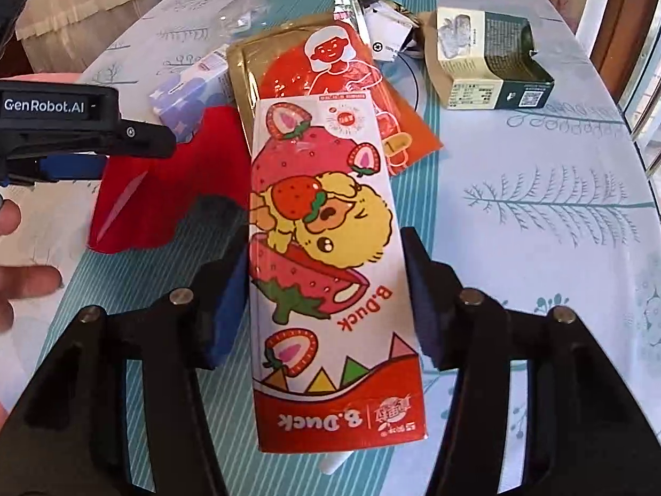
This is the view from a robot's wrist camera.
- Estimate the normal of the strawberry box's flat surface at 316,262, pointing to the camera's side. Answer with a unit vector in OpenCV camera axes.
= [-0.05, -0.28, -0.96]
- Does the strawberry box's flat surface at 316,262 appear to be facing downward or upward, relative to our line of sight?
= Up
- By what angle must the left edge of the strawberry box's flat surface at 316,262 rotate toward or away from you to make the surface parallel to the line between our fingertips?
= Turn it toward me by 3 degrees
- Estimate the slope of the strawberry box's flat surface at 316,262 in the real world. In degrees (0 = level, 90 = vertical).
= 9 degrees
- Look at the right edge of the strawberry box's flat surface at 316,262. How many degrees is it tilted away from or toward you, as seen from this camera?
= Toward by 5 degrees
